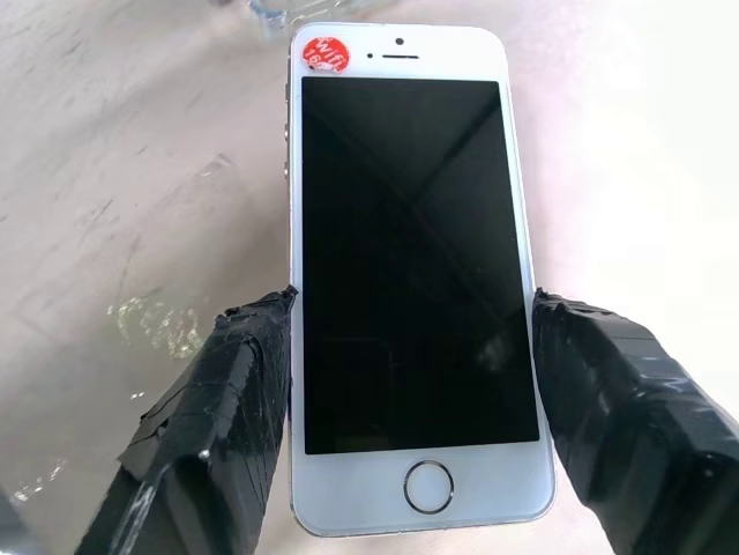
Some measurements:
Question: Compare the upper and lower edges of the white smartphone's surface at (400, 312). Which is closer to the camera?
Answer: the lower edge

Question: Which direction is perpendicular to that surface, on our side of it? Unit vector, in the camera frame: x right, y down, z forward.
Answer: [0.05, -0.26, -0.96]

